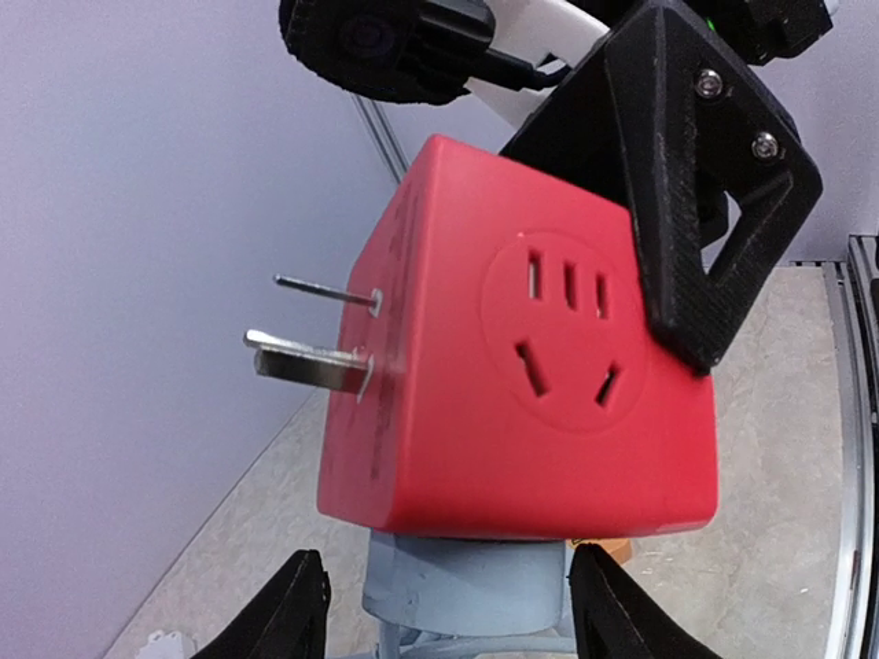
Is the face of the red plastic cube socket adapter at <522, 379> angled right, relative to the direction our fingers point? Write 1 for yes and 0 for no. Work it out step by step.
Normal (right, down, forward): [0.29, -0.25, -0.92]
Fingers: [0.00, -0.44, 0.90]
Result: 1
